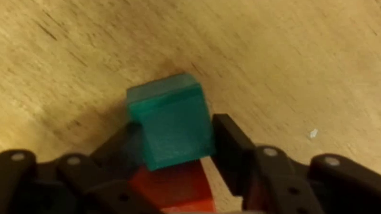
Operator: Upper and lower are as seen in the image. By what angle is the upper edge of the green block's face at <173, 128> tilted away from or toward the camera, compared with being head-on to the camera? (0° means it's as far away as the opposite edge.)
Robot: Toward by 15 degrees
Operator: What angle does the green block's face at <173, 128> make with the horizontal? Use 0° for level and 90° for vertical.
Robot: 9 degrees
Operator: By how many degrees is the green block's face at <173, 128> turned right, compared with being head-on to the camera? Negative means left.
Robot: 5
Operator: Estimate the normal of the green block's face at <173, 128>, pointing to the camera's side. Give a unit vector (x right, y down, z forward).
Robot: (0.13, 0.19, -0.97)
